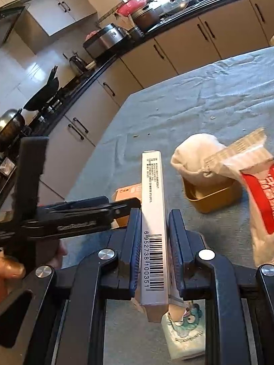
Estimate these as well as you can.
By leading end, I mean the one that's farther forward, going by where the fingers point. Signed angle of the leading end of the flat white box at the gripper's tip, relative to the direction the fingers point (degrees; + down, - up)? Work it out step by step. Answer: Ends: upper (151, 150); lower (155, 322)
Axis, lower to upper (right, down, forward): [0.03, -0.79, 0.62]
Fingers: [0.07, -0.36, 0.93]
Result: -31
